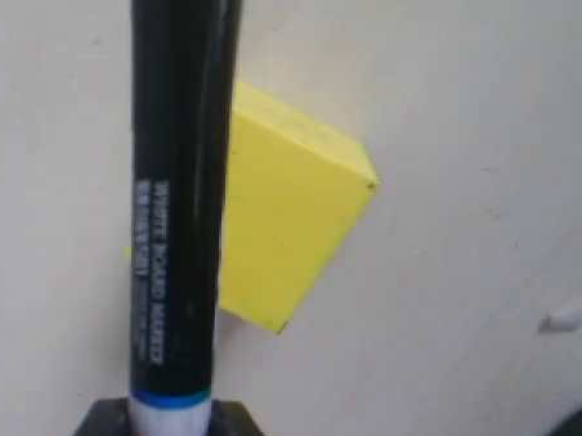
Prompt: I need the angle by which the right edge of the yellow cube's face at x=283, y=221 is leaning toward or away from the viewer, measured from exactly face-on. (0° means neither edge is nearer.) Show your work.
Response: Normal (right, down, forward): [0.00, 0.27, -0.96]
Result: 0 degrees.

